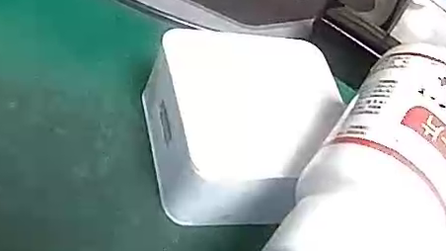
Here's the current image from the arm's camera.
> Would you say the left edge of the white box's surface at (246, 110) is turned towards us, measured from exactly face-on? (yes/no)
yes
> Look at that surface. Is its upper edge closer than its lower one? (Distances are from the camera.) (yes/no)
no
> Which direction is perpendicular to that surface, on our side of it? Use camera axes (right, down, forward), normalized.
x=0.36, y=-0.58, z=-0.73
